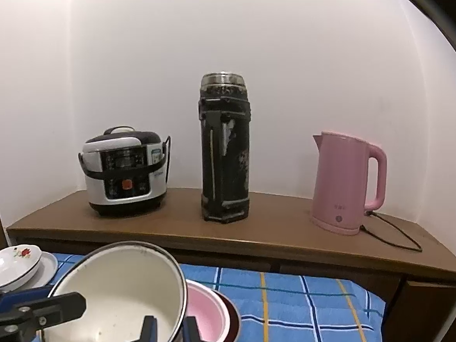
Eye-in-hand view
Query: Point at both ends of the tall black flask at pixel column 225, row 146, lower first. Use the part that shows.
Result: column 225, row 222 and column 221, row 72
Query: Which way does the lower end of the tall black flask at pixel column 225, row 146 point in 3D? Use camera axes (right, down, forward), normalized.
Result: (-0.01, 0.99, 0.11)
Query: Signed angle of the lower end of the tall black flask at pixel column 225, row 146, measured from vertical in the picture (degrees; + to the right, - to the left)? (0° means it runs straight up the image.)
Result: 2
